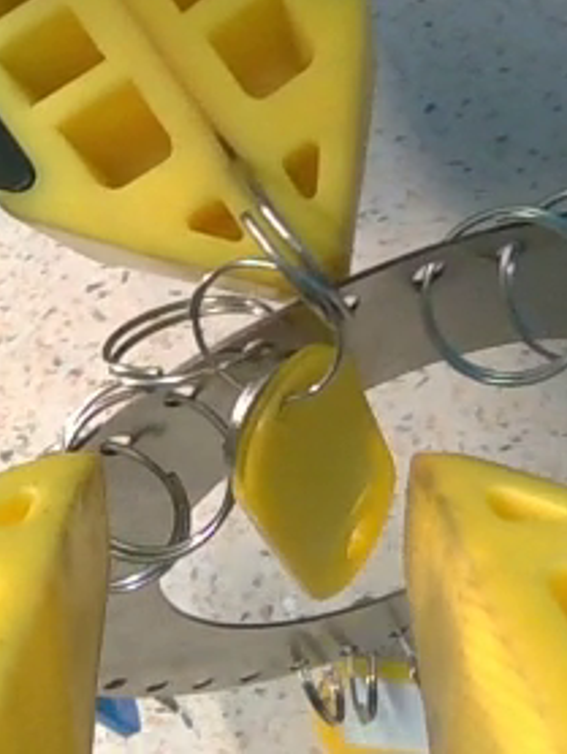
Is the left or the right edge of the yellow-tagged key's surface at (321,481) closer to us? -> The left edge.
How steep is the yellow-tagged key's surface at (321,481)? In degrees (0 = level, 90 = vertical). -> 71°.
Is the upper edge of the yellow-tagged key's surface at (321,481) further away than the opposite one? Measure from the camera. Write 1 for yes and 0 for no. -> 0
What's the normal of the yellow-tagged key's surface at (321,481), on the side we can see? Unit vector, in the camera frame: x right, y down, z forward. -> [0.55, 0.44, -0.71]
